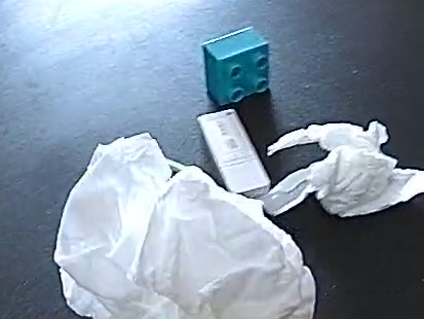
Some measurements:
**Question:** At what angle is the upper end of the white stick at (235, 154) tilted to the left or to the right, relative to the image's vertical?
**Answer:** Left by 28 deg.

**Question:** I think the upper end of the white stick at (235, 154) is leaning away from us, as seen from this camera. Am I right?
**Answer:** Yes.

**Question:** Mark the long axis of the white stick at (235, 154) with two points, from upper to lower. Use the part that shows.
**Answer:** (211, 109) and (259, 200)

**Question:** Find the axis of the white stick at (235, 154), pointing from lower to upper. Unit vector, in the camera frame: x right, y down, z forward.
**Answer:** x=-0.33, y=-0.66, z=0.67

